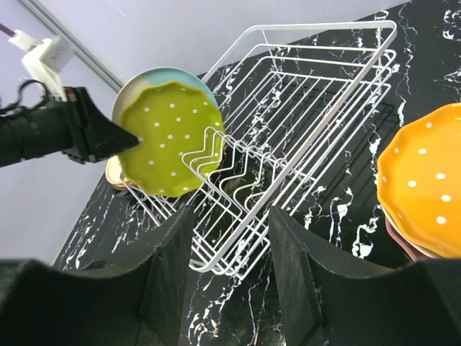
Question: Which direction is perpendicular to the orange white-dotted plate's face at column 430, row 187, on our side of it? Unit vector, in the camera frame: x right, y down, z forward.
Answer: [-0.50, -0.54, -0.67]

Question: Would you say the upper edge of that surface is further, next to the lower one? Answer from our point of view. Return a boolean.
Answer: True

